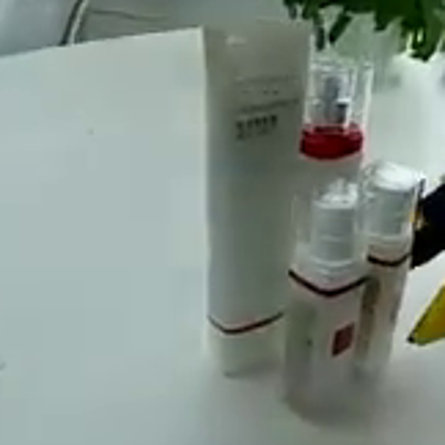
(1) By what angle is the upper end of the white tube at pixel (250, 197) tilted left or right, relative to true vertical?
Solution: 0 degrees.
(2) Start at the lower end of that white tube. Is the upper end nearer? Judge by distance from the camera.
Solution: Yes.
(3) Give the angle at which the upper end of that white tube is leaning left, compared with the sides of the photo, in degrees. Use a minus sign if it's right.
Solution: -3
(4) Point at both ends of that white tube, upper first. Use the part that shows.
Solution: (263, 22) and (242, 372)
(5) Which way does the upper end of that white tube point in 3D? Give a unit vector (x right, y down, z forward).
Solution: (0.03, -0.91, -0.41)
